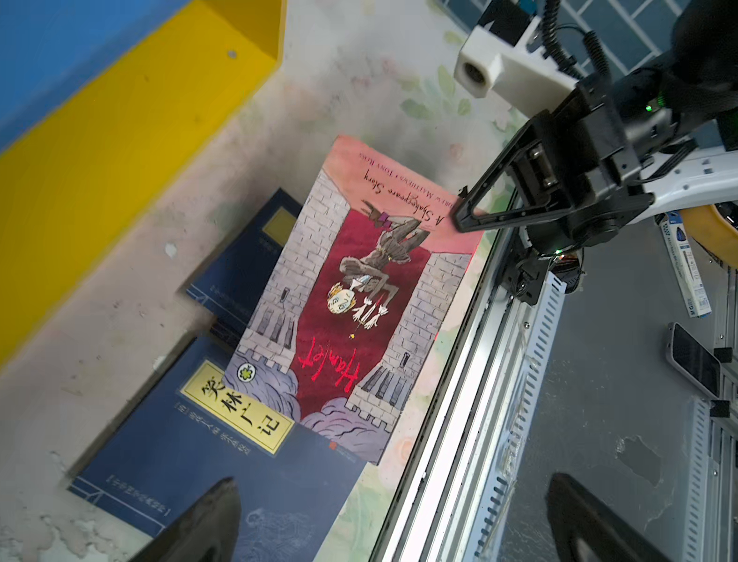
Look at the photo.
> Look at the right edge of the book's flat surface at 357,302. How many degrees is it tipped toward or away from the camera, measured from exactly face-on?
6° toward
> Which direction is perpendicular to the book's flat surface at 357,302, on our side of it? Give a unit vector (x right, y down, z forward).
x=-0.07, y=-0.05, z=-1.00
